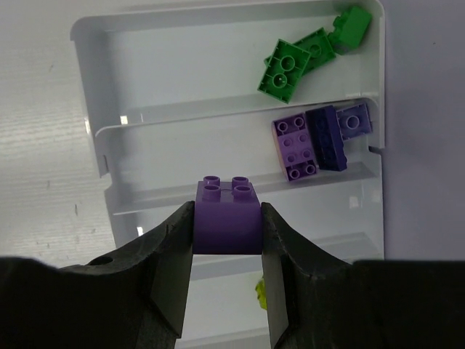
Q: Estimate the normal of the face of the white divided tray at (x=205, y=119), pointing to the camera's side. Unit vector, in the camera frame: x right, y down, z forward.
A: [0.06, 0.17, -0.98]
